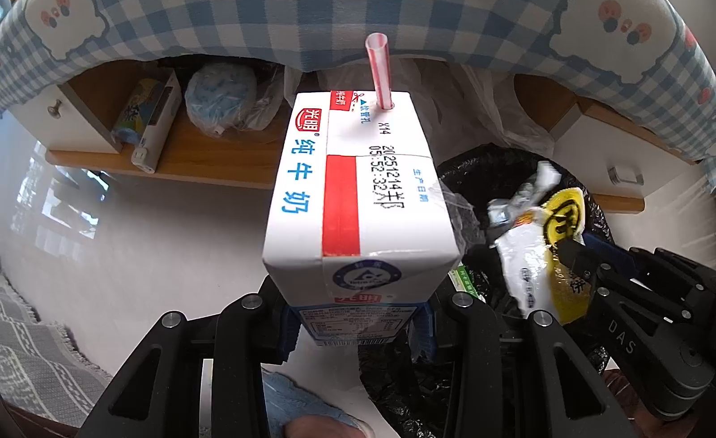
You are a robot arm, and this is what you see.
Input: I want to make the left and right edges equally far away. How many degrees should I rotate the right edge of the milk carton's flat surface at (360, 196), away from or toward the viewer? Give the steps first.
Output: Normal (right, down, forward): x=0.03, y=-0.54, z=-0.84
Result: Turn it toward the viewer by 2 degrees.
